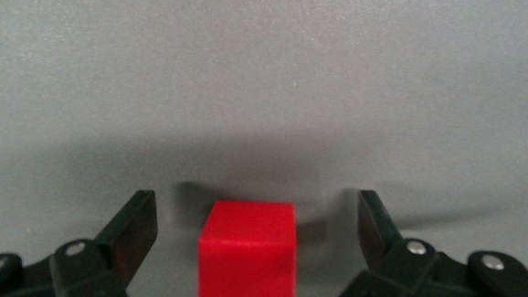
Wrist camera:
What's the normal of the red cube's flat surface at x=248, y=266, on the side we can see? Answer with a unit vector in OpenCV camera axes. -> [0.05, 0.27, -0.96]
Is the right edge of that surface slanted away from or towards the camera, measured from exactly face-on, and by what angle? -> Away from the camera by 1°
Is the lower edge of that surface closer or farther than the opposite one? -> Farther
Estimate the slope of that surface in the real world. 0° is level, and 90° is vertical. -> 6°
